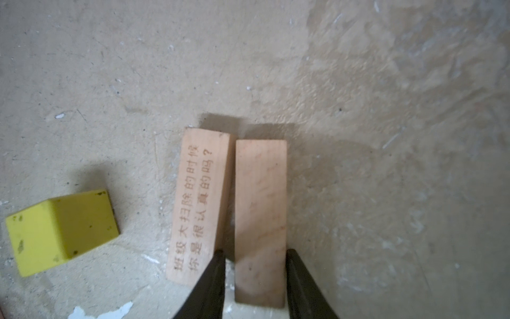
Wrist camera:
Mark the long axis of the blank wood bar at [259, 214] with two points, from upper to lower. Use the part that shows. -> [258, 138] and [261, 308]
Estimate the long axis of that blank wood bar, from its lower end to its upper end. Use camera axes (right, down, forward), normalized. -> [-0.02, -1.00, -0.02]
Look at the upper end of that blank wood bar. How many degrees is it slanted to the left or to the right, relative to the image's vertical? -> left by 1°
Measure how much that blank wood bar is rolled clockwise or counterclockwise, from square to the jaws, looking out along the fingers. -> CCW by 1°
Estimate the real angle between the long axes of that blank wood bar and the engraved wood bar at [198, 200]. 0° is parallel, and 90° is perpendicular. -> 12°
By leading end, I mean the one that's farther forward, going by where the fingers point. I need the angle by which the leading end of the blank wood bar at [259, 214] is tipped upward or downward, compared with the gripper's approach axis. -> up by 64°
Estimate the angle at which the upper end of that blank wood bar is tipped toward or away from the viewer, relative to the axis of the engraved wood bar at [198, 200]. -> away by 1°
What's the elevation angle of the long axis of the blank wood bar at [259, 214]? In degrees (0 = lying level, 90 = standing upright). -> 0°
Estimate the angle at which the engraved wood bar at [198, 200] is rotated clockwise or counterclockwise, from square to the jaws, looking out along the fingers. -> CW by 12°
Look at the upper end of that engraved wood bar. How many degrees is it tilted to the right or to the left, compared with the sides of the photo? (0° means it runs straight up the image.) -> right by 9°
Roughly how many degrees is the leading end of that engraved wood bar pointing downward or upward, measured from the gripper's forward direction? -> up by 66°
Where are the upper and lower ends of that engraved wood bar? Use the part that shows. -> [209, 129] and [184, 285]
